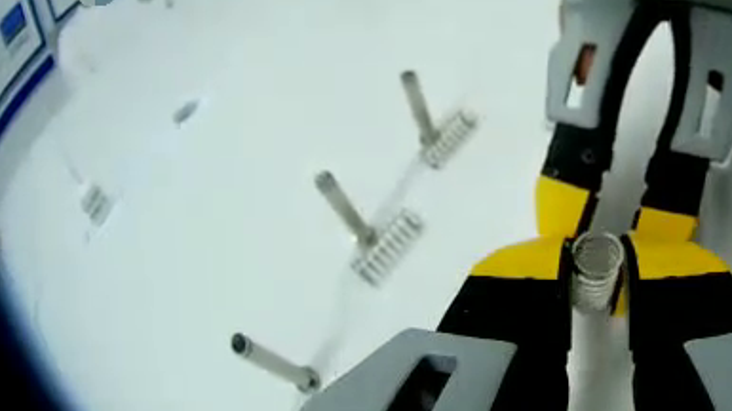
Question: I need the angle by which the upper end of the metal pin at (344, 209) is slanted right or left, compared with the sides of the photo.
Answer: 37° left

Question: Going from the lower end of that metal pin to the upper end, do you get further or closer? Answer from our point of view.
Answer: closer

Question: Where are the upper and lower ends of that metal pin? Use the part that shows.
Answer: (319, 173) and (372, 244)

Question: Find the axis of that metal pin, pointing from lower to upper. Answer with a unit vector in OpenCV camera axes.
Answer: (-0.40, -0.58, -0.71)

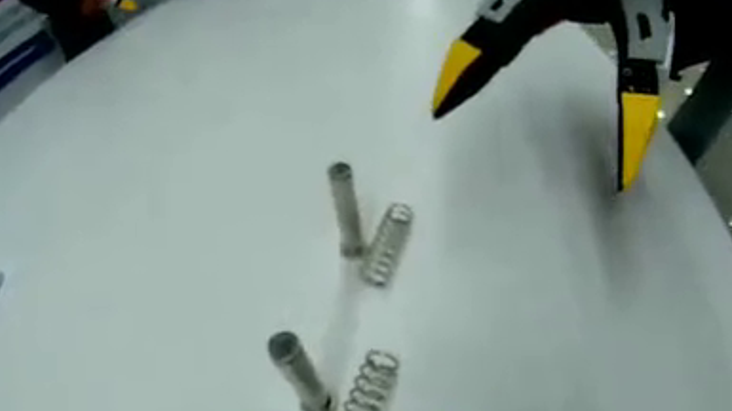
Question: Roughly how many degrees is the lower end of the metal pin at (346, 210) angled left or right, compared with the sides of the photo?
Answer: 10° right

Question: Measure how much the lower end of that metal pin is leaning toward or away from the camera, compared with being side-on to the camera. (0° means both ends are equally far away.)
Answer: 43° away

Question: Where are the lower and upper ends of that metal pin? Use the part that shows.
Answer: (355, 258) and (338, 162)

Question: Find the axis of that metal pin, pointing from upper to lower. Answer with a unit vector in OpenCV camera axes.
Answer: (0.10, 0.74, 0.67)

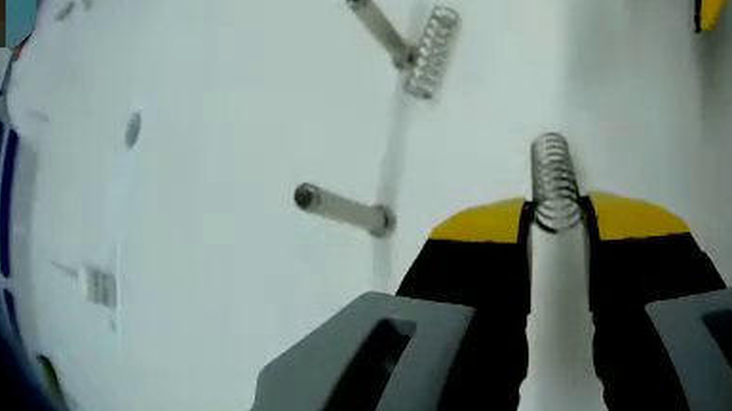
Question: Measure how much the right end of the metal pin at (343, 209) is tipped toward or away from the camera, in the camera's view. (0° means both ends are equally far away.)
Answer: 53° away

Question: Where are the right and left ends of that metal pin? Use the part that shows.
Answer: (393, 224) and (294, 191)

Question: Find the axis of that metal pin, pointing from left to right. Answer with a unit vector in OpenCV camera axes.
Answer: (0.55, 0.17, 0.81)

